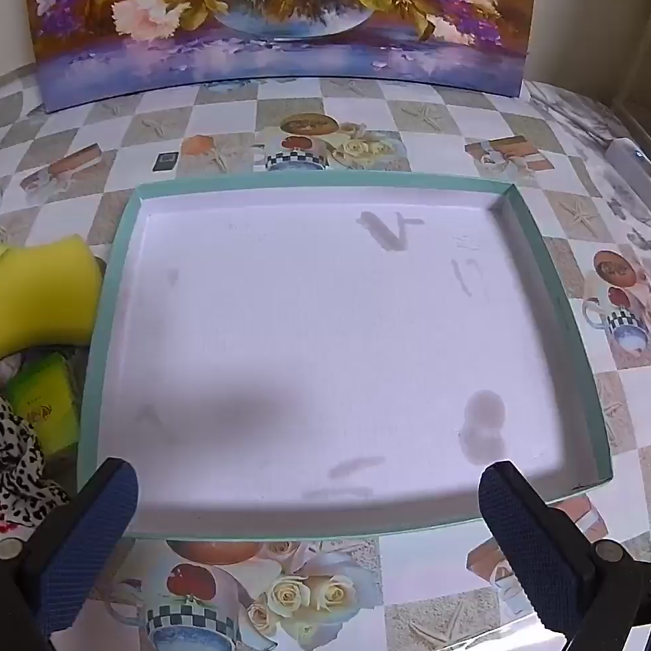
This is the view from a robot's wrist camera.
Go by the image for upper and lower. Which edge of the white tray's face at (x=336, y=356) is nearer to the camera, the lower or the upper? lower
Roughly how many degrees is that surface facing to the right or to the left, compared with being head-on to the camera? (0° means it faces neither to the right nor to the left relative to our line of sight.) 5 degrees right
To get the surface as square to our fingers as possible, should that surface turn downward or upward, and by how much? turn it 41 degrees down
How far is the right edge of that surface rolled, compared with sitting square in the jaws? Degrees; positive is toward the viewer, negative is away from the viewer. -1
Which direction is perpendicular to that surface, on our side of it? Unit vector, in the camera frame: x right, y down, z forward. (0.06, -0.47, -0.88)
